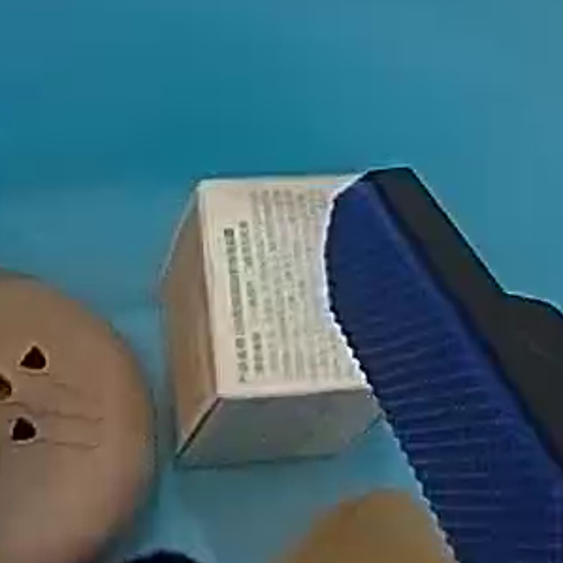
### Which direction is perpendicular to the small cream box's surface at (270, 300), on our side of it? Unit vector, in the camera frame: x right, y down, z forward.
(0.26, -0.39, -0.88)

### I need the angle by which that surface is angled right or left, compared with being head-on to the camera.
Right by 16 degrees

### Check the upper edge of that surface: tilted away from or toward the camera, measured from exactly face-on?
Away

